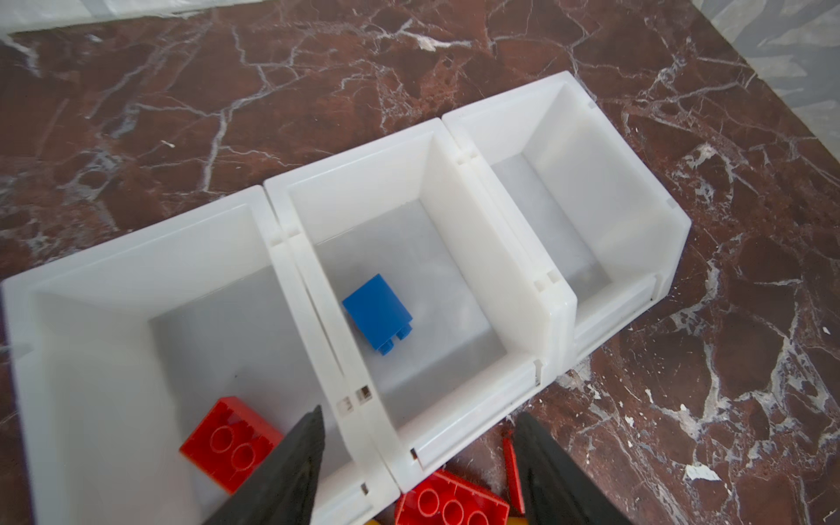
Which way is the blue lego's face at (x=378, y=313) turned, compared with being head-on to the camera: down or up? Up.
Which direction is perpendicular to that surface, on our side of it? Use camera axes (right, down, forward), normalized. (0.13, -0.33, -0.93)
